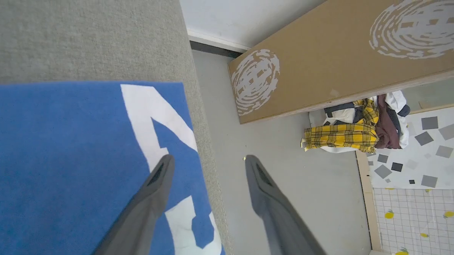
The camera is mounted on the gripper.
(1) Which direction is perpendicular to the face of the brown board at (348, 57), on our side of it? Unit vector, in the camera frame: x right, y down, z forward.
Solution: x=-0.85, y=0.14, z=-0.51
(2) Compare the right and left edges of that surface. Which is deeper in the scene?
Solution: left
